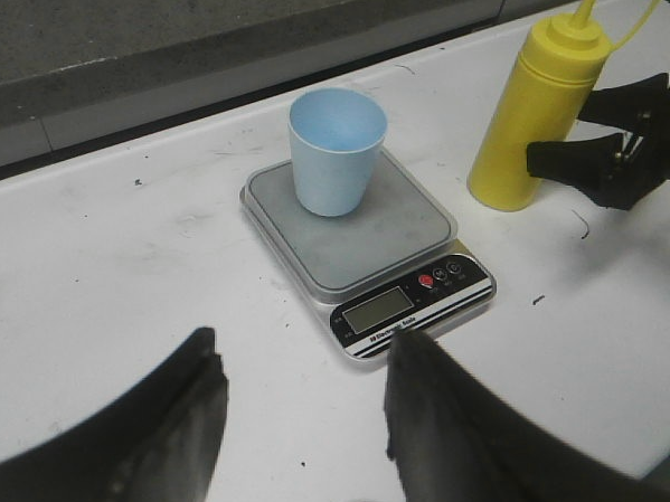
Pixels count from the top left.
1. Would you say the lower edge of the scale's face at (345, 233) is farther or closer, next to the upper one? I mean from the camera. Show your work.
Normal (right, down, forward): [0.11, -0.62, -0.78]
Result: closer
